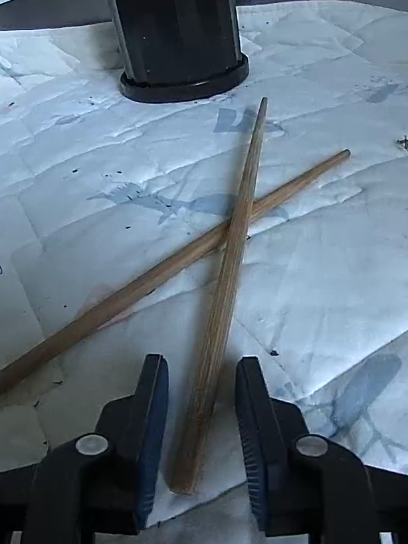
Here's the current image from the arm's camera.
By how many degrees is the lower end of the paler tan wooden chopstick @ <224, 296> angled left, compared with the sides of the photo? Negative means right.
12
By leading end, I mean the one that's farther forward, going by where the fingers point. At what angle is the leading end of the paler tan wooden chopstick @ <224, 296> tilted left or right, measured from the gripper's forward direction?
14° right.
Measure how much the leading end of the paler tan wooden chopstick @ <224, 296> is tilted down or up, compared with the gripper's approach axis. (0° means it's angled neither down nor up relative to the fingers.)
31° up.
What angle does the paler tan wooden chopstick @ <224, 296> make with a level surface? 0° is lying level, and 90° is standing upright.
0°.
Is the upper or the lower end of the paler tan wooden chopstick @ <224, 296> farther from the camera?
The upper end.
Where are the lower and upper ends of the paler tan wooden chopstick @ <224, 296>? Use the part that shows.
<179, 493> and <263, 97>
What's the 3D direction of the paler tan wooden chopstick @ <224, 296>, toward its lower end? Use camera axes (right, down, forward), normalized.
x=-0.19, y=0.72, z=-0.66
